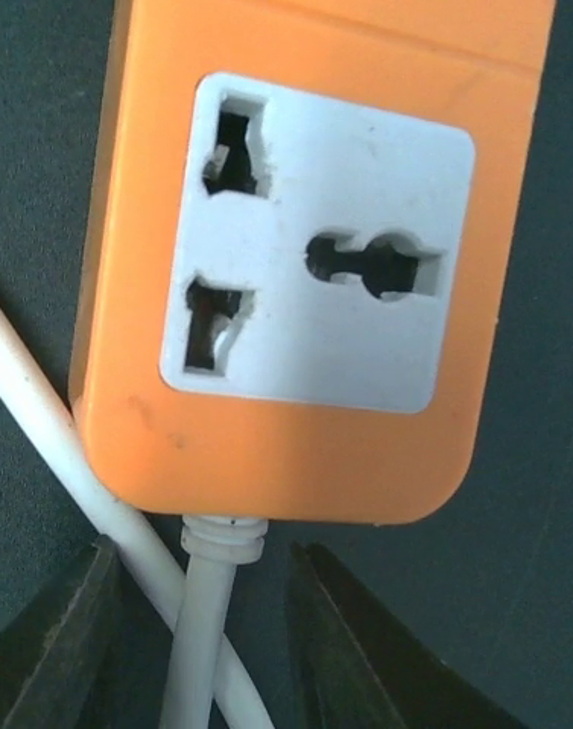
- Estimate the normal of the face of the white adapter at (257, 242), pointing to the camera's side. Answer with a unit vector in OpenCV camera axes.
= (0.35, 0.08, -0.93)
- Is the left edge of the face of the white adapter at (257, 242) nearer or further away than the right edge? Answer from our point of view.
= nearer
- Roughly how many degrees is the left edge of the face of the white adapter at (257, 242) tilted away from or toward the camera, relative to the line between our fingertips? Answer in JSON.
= {"direction": "toward", "degrees": 13}
